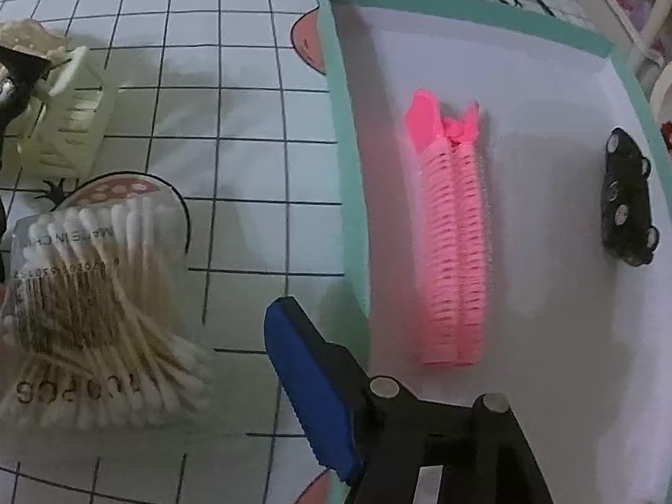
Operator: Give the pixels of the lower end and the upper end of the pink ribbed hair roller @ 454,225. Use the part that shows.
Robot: 448,365 and 438,86
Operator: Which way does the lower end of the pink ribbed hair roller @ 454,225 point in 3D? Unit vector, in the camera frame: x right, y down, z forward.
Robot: [-0.09, 0.93, -0.35]
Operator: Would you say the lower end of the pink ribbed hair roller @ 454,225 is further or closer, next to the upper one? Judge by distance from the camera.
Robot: Closer.
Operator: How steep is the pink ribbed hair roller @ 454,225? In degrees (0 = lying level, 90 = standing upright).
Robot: 1°.
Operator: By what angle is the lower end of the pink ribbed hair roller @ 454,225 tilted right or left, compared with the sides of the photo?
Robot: 2° right.
